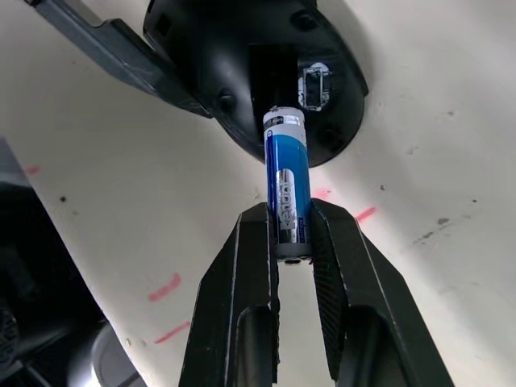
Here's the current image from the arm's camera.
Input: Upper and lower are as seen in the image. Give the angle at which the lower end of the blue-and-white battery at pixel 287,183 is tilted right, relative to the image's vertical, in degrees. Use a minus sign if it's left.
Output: 4
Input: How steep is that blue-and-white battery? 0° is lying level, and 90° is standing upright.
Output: 25 deg
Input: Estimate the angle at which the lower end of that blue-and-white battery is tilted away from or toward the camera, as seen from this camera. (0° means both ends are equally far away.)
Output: 27 deg toward
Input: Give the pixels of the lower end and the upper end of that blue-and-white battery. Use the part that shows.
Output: 293,258 and 281,107
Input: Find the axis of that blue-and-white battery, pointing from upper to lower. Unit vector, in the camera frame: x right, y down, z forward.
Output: [0.03, 0.92, -0.40]
